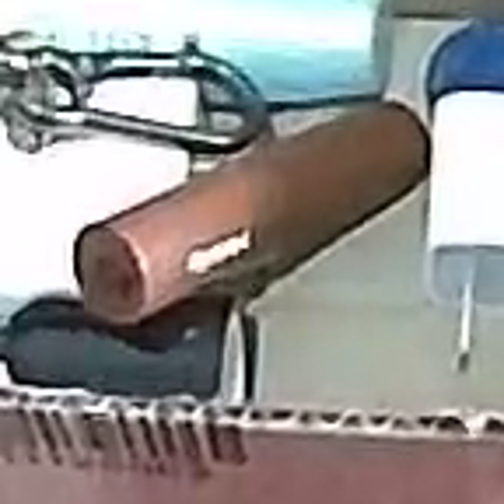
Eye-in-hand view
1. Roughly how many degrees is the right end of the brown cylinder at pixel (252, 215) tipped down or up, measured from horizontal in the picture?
26 degrees up
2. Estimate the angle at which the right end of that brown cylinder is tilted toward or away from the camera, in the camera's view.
45 degrees away
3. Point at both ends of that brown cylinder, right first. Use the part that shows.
(426, 130) and (78, 298)
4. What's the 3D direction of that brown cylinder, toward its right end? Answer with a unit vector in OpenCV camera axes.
(0.64, -0.32, 0.70)
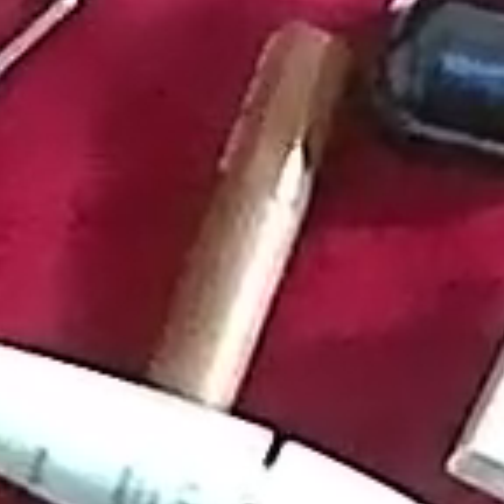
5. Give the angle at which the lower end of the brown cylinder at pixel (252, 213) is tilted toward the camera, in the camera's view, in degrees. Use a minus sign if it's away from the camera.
13
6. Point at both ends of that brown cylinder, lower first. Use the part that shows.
(186, 400) and (317, 26)
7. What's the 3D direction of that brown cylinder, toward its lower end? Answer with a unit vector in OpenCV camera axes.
(-0.32, 0.93, -0.20)
